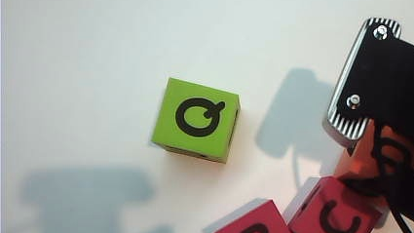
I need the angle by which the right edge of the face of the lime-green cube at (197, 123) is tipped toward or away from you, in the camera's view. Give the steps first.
Normal (right, down, forward): (-0.10, -0.18, -0.98)
Result: 7° toward

